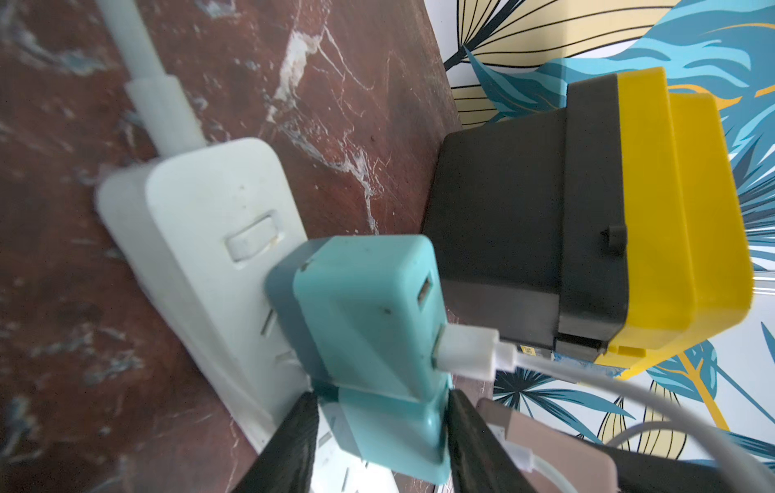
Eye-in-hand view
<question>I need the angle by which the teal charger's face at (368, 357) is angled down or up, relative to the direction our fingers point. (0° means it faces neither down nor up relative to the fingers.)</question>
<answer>down by 3°</answer>
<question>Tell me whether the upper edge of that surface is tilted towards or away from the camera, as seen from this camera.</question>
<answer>towards</answer>
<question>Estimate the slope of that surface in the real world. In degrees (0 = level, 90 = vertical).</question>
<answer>82°</answer>
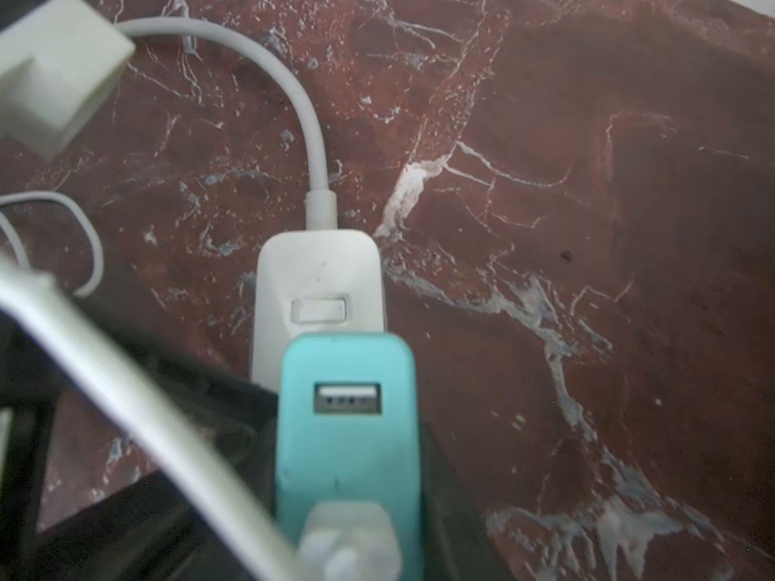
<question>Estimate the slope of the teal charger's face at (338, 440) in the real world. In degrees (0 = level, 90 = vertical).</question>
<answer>4°</answer>
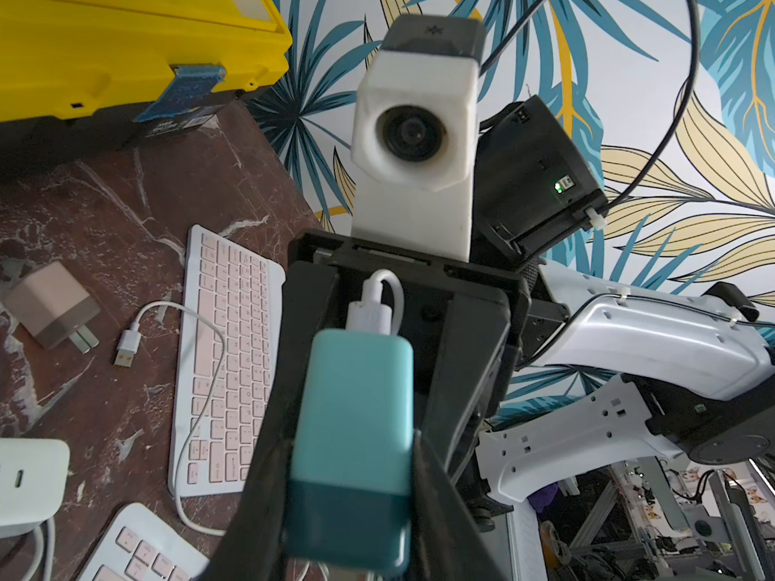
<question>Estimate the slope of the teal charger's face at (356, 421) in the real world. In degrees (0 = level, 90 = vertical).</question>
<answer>58°</answer>
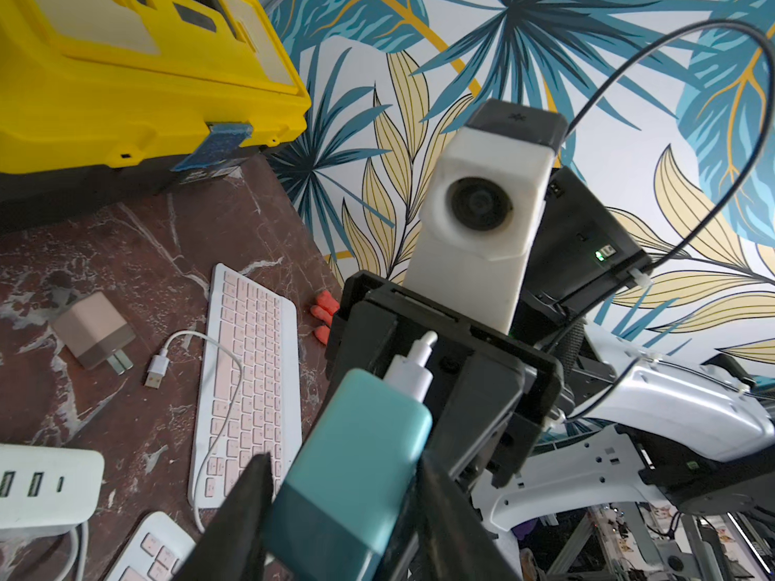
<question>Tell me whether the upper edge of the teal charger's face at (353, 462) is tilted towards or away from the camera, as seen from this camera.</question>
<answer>away</answer>
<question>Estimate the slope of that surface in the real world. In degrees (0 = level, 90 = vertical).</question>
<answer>50°</answer>
